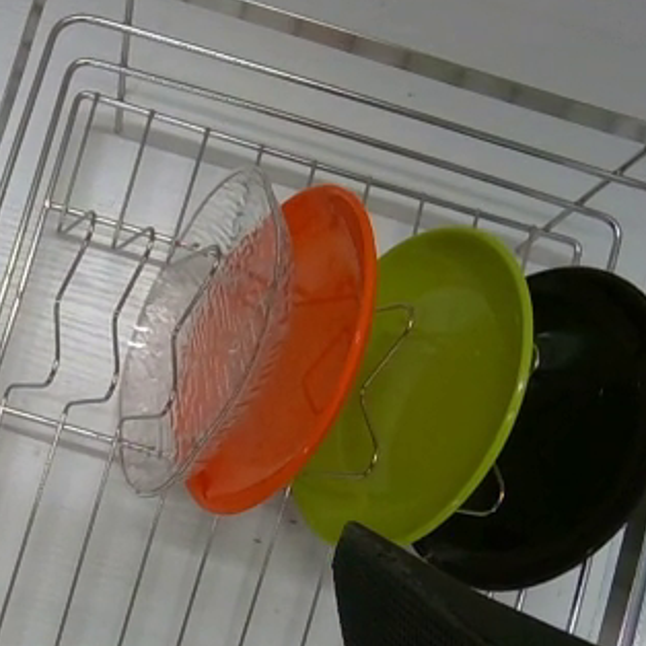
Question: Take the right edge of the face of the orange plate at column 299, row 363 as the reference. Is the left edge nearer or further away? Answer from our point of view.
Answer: Further away

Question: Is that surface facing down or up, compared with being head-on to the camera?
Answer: Up

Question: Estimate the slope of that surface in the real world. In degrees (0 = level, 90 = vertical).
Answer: 67°

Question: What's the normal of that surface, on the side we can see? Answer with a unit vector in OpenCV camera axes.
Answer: x=-0.76, y=-0.38, z=-0.53

